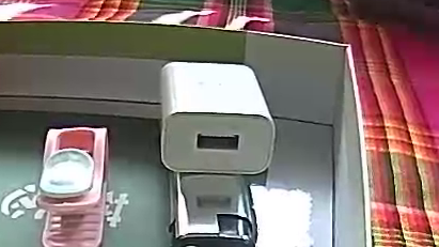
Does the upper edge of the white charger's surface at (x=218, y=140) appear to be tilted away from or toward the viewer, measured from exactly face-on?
toward
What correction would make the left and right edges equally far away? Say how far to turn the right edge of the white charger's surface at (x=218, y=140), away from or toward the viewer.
turn it toward the viewer by 7°
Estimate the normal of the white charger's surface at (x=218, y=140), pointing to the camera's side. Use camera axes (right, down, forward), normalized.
[0.11, 0.39, -0.91]
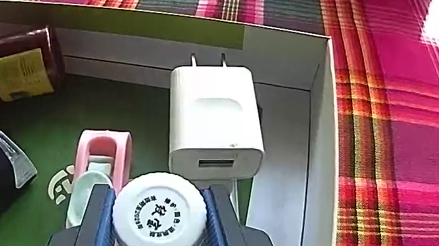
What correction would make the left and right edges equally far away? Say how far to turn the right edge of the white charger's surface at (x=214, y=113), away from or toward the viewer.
turn it toward the viewer by 7°
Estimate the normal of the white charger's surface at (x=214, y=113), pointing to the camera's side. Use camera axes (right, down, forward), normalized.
[0.11, -0.60, -0.80]
